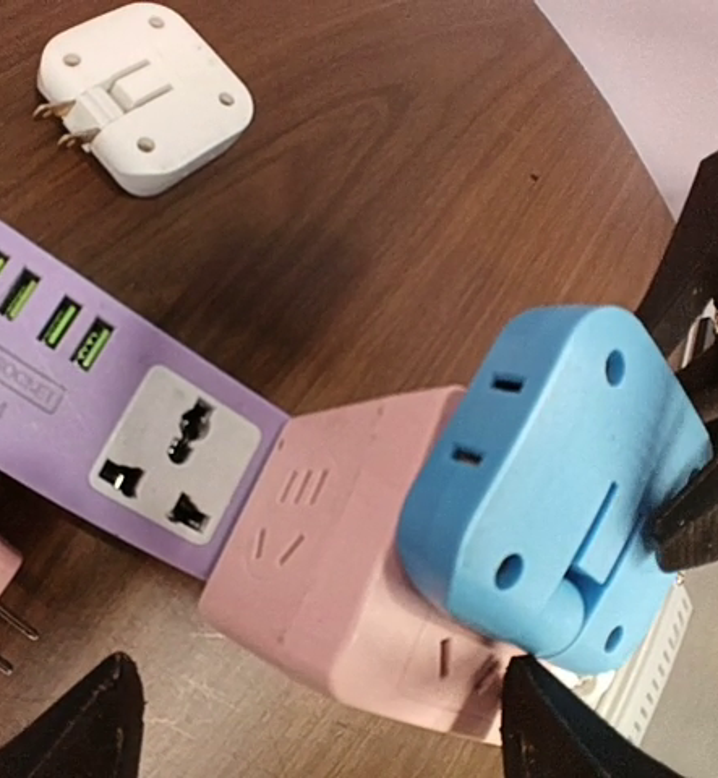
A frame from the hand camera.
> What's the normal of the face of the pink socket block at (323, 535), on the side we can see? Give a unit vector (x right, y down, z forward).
x=-0.71, y=-0.55, z=-0.43
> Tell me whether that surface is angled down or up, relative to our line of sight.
up
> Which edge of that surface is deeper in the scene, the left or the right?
the left edge
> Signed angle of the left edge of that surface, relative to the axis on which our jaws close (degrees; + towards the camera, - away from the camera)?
-48
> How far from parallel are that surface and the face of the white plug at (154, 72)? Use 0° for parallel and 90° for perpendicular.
89°
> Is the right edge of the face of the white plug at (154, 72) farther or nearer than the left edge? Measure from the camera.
farther
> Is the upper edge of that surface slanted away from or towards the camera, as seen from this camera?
away from the camera
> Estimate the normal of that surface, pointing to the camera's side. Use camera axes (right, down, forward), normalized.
x=0.56, y=-0.11, z=-0.82
